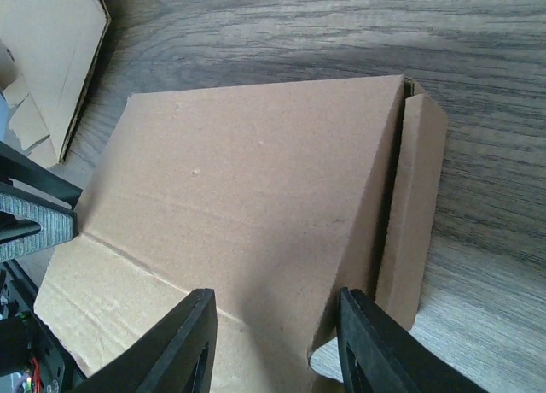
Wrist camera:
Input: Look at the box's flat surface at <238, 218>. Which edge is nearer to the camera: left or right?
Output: right
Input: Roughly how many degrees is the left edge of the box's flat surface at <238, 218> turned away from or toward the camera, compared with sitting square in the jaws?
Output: away by 33 degrees
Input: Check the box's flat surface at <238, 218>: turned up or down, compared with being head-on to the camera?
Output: up
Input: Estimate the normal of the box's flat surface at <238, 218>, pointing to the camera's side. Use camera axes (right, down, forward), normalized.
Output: x=-0.55, y=-0.36, z=-0.75
